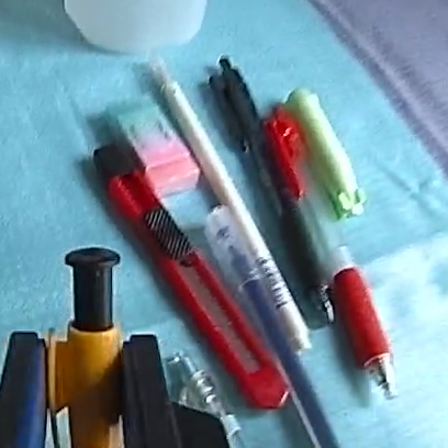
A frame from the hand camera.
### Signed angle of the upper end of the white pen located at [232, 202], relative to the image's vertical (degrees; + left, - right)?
29

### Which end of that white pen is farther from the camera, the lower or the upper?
Upper

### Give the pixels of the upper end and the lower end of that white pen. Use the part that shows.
[151, 58] and [308, 348]

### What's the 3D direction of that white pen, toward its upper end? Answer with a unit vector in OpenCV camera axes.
[-0.39, -0.75, 0.53]

